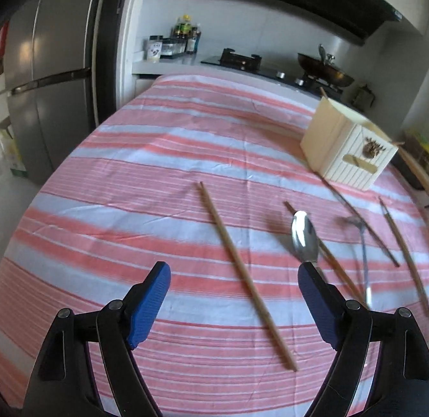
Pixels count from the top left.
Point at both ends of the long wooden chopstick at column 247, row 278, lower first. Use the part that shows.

column 296, row 371 and column 199, row 182

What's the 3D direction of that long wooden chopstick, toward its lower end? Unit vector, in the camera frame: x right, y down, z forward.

x=0.36, y=0.73, z=-0.57

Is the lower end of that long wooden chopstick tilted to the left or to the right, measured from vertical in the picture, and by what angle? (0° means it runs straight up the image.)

right by 27°

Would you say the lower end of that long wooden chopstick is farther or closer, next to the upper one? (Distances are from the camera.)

closer

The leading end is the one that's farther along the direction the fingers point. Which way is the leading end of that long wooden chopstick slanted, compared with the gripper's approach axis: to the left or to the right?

left

